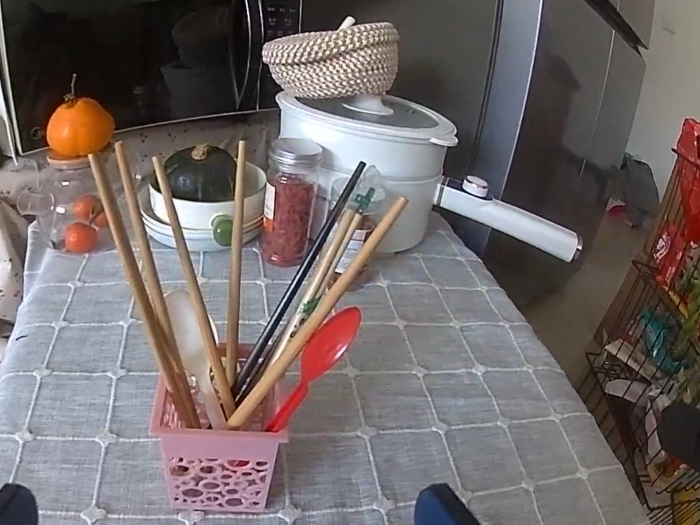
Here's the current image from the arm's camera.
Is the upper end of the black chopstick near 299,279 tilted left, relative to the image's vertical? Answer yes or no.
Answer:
No
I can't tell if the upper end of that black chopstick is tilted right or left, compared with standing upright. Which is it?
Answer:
Right
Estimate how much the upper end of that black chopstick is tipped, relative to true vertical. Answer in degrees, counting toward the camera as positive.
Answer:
-22
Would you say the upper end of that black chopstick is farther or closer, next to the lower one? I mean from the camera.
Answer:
Closer
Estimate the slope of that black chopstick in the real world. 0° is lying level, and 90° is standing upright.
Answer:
60°
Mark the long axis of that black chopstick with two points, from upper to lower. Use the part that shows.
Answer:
362,161 and 234,398
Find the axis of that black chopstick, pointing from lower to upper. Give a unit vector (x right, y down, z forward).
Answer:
[0.49, -0.86, -0.11]
